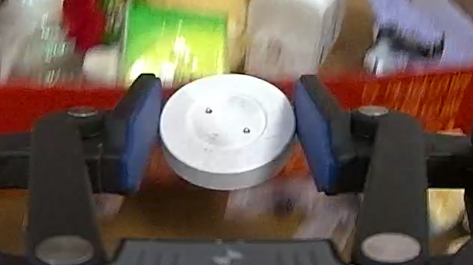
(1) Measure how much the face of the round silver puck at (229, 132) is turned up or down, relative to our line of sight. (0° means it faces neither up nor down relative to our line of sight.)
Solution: 31 degrees up
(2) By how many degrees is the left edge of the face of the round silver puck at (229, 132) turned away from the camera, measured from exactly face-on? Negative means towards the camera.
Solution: 3
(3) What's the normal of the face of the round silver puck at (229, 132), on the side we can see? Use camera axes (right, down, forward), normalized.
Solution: x=-0.04, y=-0.52, z=-0.85
